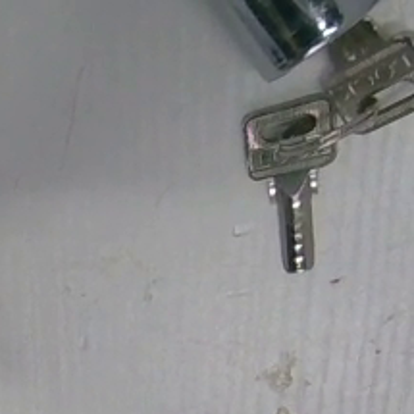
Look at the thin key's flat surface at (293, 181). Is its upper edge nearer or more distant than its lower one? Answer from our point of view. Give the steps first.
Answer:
Normal (right, down, forward): [-0.09, 0.25, -0.96]
Result: nearer
